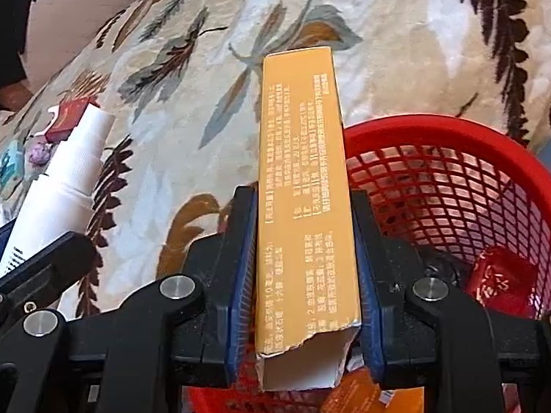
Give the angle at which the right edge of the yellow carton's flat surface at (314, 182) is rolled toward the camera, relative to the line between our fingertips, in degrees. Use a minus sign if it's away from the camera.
8

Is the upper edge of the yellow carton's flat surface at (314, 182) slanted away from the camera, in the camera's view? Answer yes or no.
Yes.

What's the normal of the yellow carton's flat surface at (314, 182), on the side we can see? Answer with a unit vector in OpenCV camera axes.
[-0.16, -0.60, -0.78]

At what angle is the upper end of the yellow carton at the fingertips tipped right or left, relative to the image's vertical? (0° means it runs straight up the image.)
1° left.

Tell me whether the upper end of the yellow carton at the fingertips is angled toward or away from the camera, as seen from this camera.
Away from the camera.

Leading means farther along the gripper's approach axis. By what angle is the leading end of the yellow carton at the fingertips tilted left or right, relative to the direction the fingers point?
0°.

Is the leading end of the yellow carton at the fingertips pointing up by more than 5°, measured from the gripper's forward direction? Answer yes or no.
Yes.

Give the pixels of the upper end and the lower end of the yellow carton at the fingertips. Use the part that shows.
(302, 47) and (311, 390)

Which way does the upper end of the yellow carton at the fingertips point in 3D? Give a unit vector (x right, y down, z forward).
[0.03, -0.81, 0.59]

